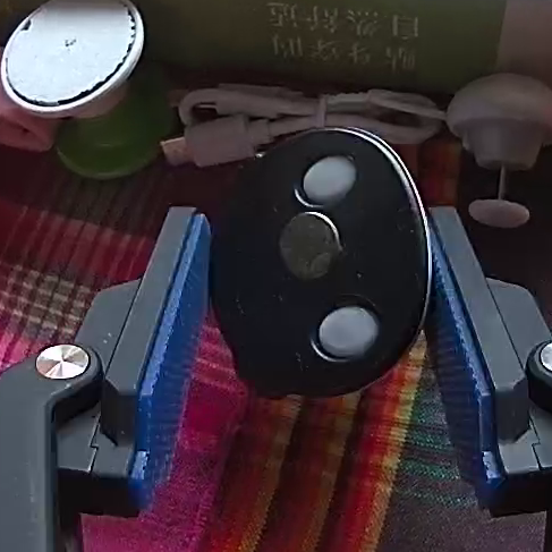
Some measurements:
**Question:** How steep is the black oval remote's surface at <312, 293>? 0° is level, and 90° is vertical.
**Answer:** 27 degrees.

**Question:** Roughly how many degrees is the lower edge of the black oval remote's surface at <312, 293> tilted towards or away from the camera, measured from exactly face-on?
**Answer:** Away by 4 degrees.

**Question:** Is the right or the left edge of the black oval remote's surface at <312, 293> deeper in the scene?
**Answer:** Left.

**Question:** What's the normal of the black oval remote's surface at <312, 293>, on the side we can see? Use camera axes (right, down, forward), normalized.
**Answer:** (-0.34, 0.04, -0.94)

